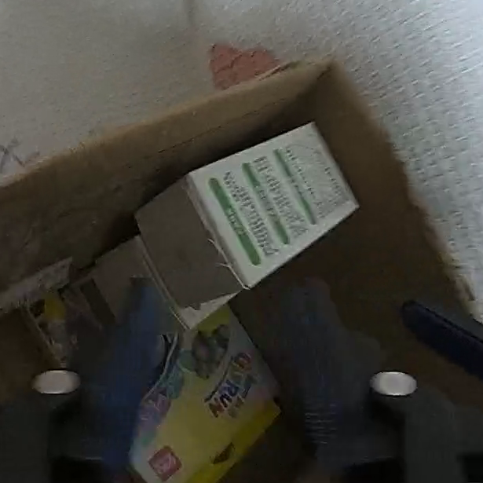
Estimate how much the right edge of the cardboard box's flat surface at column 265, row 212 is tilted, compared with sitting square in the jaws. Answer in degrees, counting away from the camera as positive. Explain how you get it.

Normal (right, down, forward): [0.58, -0.27, -0.77]
Line between the fingertips: [1.00, 0.00, 0.03]
Result: 34

